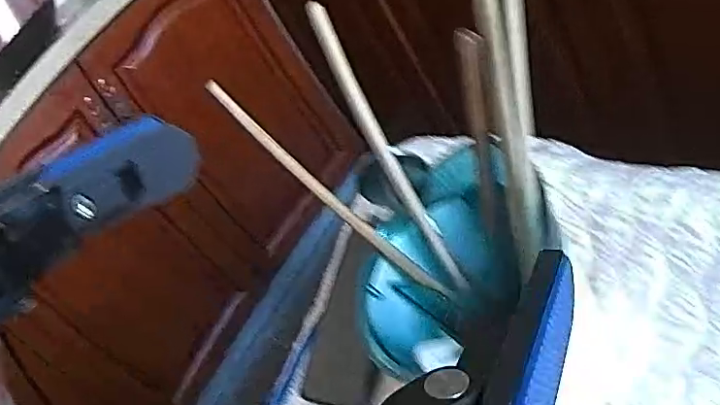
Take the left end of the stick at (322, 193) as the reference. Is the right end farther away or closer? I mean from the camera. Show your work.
Ends: right (446, 296); left (208, 81)
Axis, left to right (right, down, forward): x=0.75, y=0.63, z=0.20
Result: Farther away.
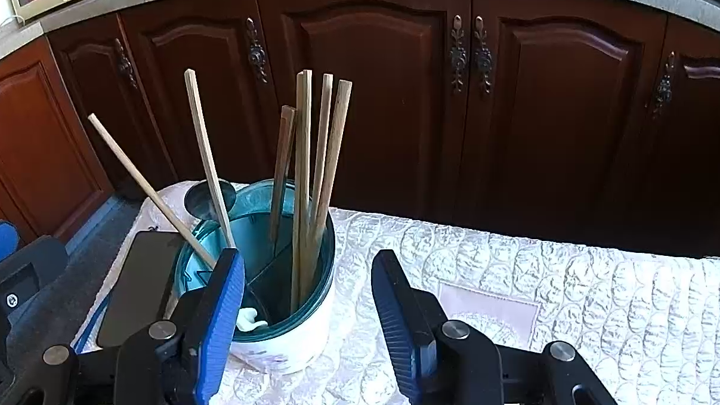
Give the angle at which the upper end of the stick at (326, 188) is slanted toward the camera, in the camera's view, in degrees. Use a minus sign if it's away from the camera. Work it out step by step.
Ends: upper (346, 80); lower (304, 295)
Axis, lower to upper (right, down, forward): x=0.21, y=-0.87, z=-0.44
Result: 28
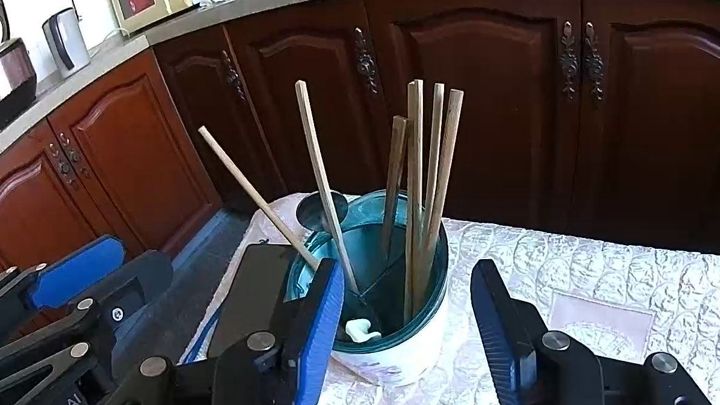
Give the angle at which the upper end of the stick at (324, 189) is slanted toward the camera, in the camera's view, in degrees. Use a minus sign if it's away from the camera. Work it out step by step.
Ends: upper (298, 80); lower (355, 296)
Axis, lower to upper (right, down, forward): x=-0.19, y=-0.85, z=-0.48
Result: 28
